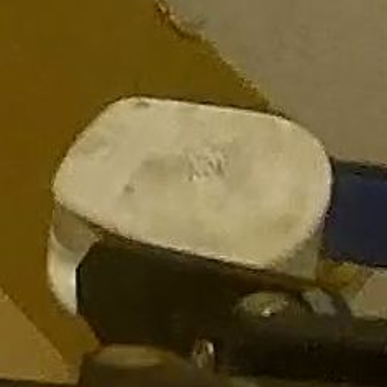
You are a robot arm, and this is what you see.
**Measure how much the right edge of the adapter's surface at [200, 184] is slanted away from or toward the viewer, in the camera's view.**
Away by 4°

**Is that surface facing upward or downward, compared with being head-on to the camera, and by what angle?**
Up by 47°

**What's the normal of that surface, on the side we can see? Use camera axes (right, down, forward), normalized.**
[0.05, -0.72, -0.69]

